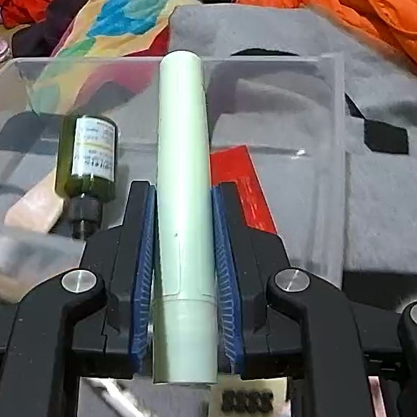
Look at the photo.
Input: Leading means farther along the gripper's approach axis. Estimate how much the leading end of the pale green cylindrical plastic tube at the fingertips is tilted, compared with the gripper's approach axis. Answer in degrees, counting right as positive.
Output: -1
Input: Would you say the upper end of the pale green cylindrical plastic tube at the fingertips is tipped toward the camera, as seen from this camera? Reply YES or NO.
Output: NO
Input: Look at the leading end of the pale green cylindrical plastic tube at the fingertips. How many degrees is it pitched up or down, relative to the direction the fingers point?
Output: up by 33 degrees
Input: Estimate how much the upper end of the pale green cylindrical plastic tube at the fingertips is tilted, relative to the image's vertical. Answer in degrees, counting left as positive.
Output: 1
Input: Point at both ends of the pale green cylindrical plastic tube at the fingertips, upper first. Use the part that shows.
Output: (x=179, y=51) and (x=188, y=388)
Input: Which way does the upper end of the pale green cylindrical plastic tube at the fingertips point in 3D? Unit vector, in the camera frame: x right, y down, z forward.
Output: (-0.05, -0.89, 0.45)
